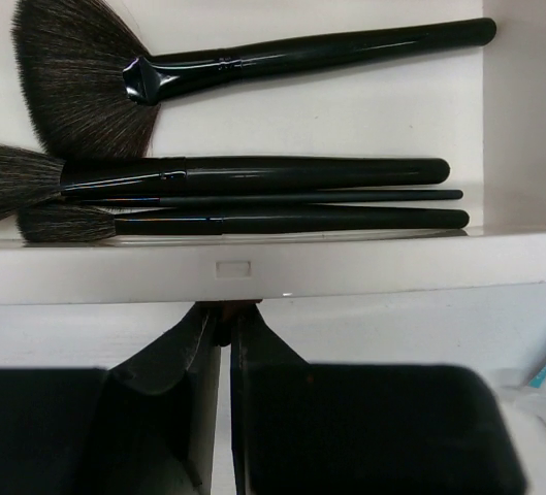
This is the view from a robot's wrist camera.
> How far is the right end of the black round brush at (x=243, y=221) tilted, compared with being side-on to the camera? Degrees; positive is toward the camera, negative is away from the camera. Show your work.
Ends: right (x=469, y=215); left (x=17, y=228)
Axis, left to right (right, down, forward): [0.98, -0.04, 0.19]
Result: -9
